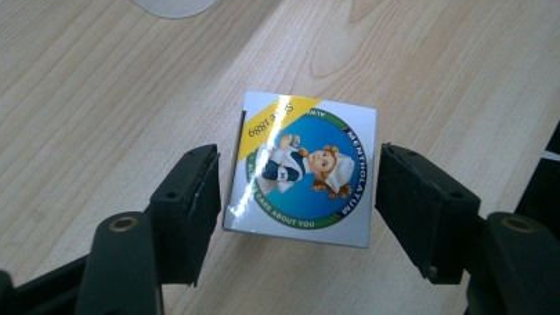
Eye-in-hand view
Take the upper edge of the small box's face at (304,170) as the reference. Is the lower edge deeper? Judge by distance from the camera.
No.

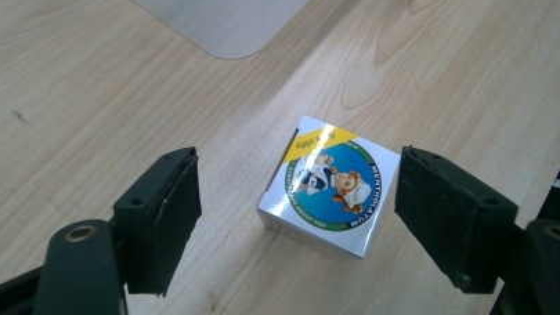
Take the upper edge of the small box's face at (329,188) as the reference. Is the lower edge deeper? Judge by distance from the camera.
No.

